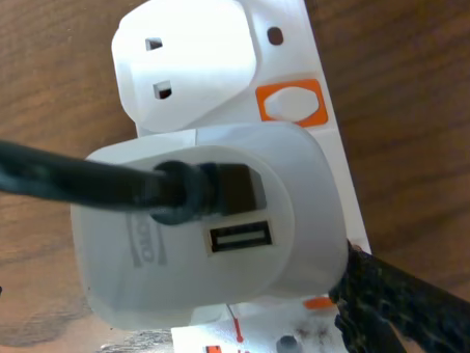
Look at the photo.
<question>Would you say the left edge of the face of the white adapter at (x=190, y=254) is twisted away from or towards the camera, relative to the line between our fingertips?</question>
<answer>away</answer>
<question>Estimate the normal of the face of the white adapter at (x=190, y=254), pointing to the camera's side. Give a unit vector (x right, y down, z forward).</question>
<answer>[-0.03, -0.07, -1.00]</answer>
